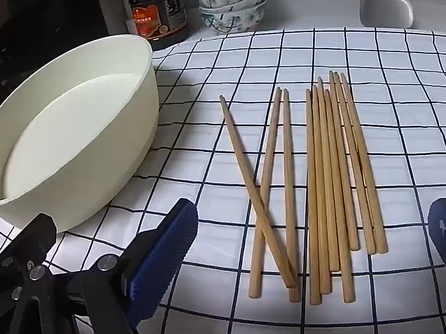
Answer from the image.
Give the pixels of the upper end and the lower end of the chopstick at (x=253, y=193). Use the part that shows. (x=221, y=95) and (x=292, y=287)
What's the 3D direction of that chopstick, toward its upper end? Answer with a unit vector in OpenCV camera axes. [-0.19, -0.70, 0.68]
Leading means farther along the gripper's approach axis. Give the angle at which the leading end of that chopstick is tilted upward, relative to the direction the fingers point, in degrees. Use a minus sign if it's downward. 27
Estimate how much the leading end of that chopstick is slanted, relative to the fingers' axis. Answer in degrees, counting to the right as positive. -27
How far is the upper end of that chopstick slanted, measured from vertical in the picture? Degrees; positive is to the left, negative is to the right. 20
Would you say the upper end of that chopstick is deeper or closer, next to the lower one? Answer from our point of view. Deeper.
